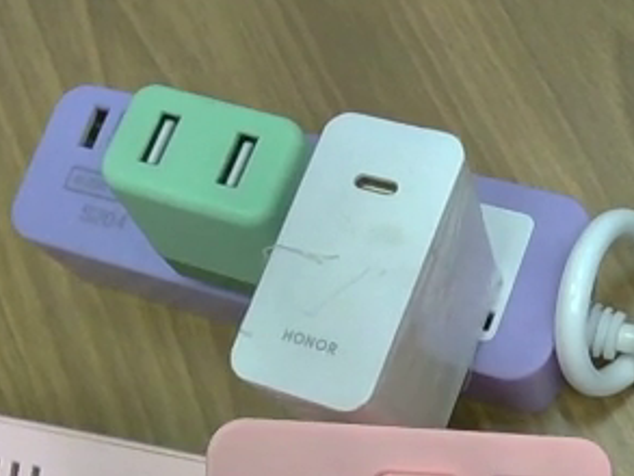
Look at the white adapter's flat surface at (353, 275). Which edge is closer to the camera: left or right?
right
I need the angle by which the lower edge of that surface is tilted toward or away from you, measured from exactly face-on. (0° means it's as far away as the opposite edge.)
toward by 23°
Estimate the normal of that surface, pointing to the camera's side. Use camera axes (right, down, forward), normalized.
(-0.26, -0.41, -0.87)
